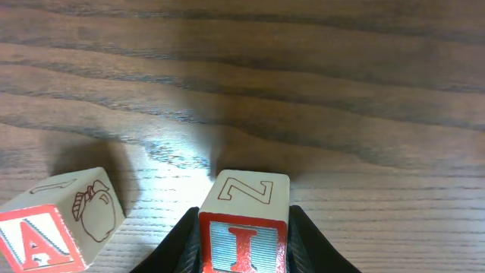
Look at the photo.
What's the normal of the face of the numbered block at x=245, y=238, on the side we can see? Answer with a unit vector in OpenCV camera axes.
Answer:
(-0.09, 0.24, -0.97)
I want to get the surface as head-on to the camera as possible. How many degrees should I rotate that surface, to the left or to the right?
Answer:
turn it to the right by 6 degrees
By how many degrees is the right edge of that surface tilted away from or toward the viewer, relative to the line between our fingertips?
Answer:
toward the viewer by 5 degrees
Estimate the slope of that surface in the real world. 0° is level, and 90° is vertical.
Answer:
5 degrees
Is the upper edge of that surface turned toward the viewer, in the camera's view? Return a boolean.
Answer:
true
